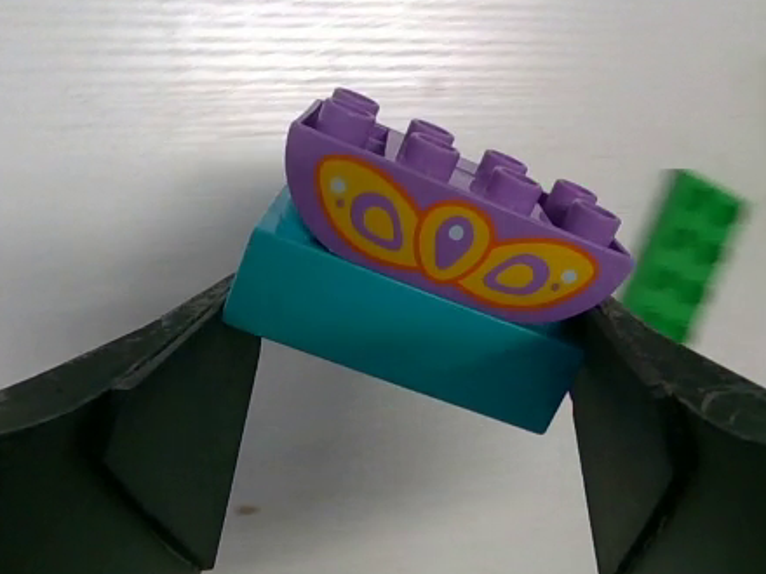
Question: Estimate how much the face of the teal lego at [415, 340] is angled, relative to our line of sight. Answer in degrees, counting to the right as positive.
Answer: -2

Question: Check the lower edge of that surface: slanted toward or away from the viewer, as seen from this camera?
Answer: away

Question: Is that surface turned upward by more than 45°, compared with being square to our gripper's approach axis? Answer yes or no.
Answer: no

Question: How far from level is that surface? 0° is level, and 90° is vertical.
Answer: 22°

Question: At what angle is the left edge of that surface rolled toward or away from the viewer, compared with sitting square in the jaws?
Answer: 0°

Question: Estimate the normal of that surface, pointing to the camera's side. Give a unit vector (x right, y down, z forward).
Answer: (-0.07, 0.46, -0.89)

